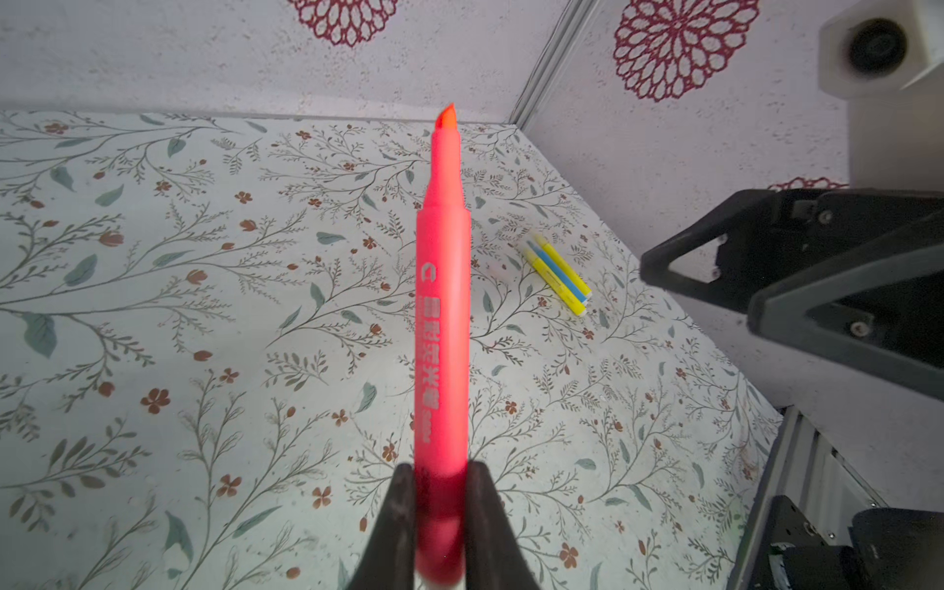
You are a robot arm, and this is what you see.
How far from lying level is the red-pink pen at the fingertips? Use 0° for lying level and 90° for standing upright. 34°
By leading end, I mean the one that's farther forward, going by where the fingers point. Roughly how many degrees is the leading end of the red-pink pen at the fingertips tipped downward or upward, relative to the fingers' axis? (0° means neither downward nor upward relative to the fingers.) Up by 62°
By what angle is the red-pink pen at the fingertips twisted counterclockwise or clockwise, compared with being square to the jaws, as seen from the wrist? CW by 1°
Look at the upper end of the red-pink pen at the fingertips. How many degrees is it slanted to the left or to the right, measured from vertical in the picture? Right by 1°
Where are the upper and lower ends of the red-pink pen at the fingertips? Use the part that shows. x=444, y=104 and x=439, y=589
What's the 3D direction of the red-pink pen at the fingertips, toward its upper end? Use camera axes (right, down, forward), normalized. [0.01, -1.00, 0.01]
